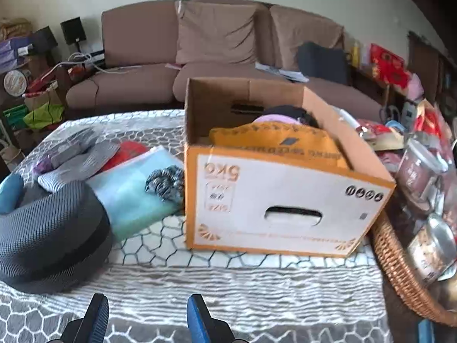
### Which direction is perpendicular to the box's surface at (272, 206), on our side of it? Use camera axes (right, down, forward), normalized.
x=0.06, y=0.56, z=-0.82

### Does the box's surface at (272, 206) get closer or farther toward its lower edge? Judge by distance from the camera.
farther

